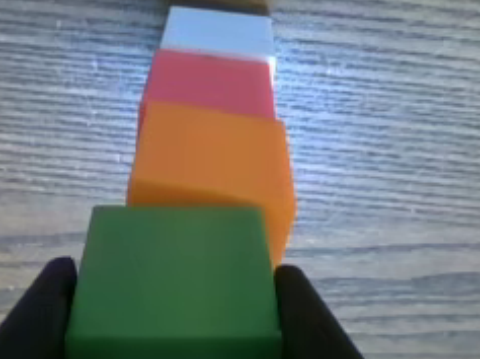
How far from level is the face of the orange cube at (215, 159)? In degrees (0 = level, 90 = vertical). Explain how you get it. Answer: Normal (right, down, forward): (0.14, -0.70, -0.70)
Up: (0.01, 0.54, -0.84)
Result: 77 degrees
